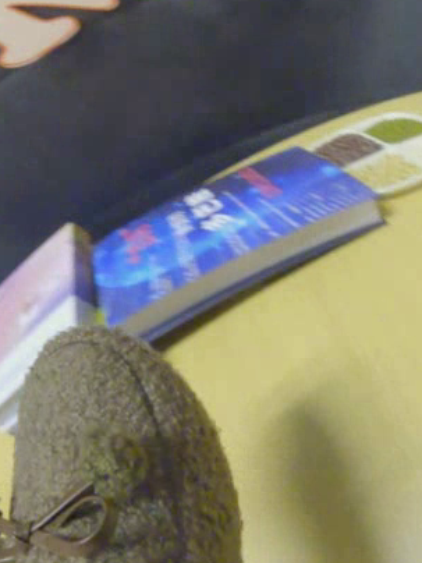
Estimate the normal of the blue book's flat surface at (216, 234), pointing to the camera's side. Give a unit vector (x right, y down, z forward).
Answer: (-0.44, -0.67, -0.60)
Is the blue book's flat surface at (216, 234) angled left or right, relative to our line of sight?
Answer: Left.
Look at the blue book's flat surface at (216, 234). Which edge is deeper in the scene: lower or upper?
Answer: The upper edge.
